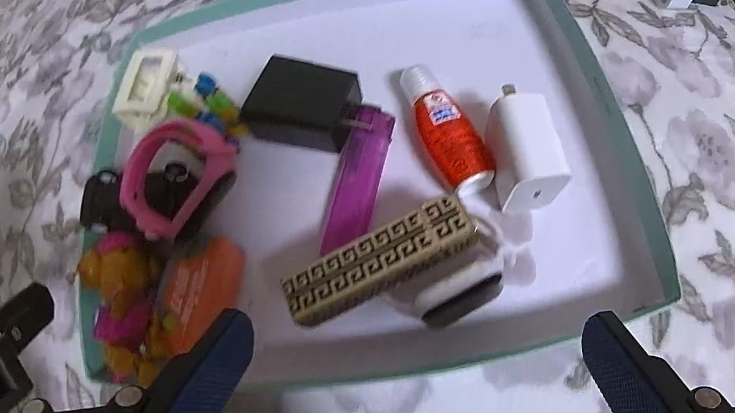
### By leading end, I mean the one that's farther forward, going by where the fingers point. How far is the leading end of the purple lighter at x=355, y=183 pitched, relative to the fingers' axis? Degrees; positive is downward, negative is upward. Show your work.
Ends: upper x=379, y=107; lower x=333, y=259
Axis, lower to upper (right, down, forward): x=0.27, y=-0.94, z=0.23
Fingers: x=0.11, y=-0.28, z=0.95
Result: -58

